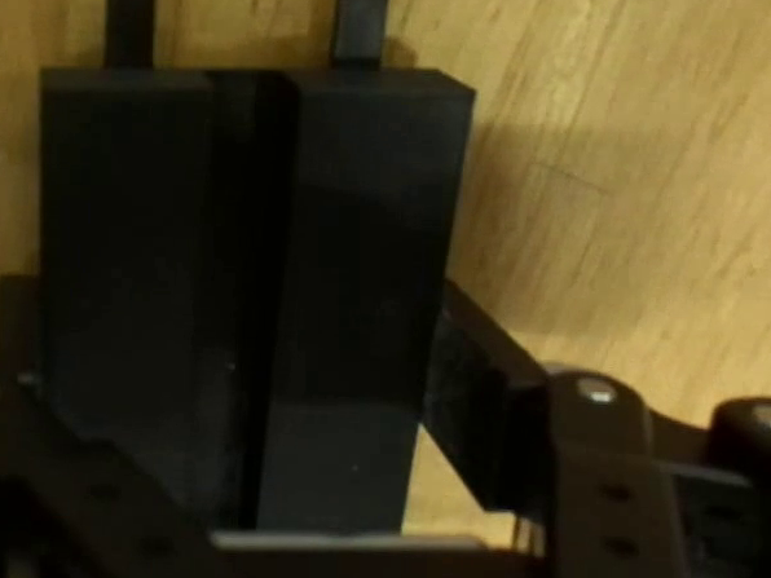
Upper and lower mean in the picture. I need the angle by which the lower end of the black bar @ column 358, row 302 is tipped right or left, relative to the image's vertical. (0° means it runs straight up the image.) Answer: left by 7°
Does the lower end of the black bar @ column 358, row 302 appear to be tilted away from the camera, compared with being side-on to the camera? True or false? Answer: true
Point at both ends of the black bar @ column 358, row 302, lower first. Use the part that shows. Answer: column 327, row 543 and column 388, row 67
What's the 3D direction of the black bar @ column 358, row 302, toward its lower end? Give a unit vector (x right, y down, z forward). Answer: x=-0.13, y=0.91, z=0.40
